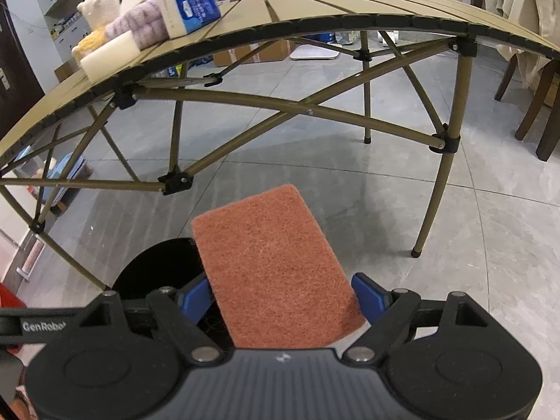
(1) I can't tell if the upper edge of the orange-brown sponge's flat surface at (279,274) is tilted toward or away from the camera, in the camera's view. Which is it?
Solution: away from the camera
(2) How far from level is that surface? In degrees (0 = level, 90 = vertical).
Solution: 15 deg
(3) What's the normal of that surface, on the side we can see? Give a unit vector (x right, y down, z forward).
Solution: x=0.02, y=-0.51, z=-0.86
